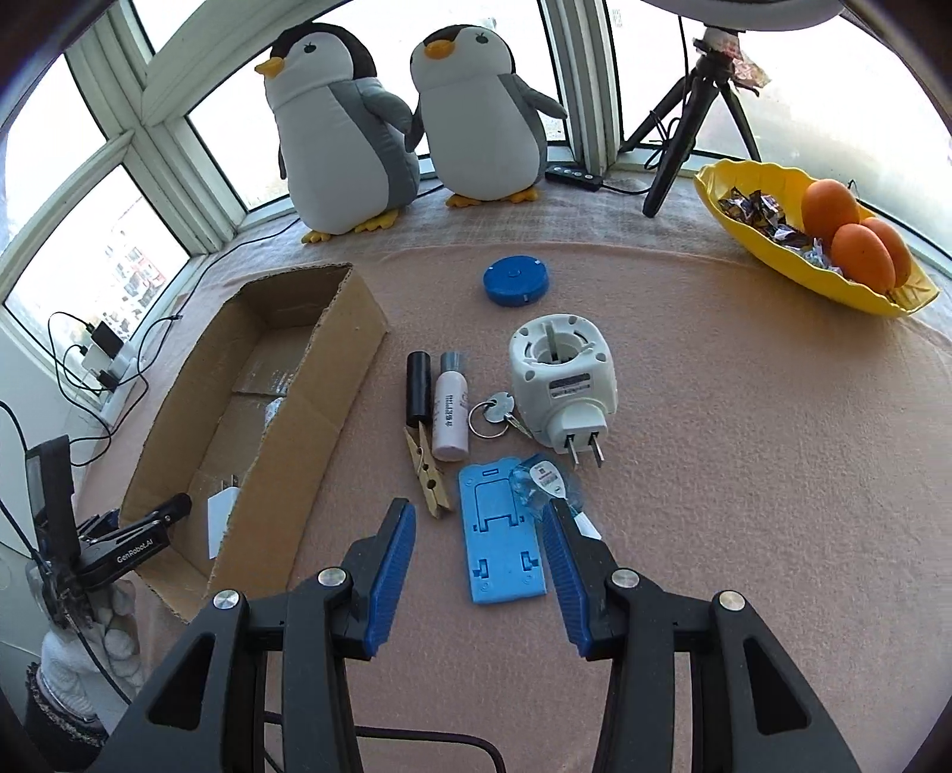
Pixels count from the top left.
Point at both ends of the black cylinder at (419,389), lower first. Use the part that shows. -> (419,429) and (419,350)
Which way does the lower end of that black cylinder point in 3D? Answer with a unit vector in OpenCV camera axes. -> x=0.08, y=0.81, z=-0.58
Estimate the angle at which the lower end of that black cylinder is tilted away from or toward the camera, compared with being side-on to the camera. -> 36° toward the camera
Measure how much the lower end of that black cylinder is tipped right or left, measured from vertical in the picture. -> 0°
